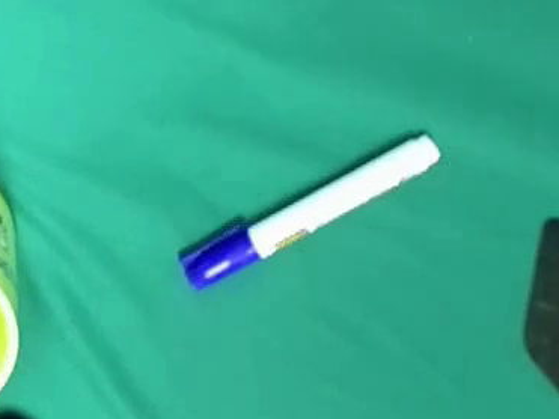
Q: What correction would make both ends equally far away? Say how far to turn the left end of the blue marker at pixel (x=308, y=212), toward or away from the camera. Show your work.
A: Ends: left (x=186, y=277); right (x=436, y=145)
Axis, right to left (right, down, forward): x=-0.88, y=0.48, z=0.00
Result: Turn it 1° away from the camera.
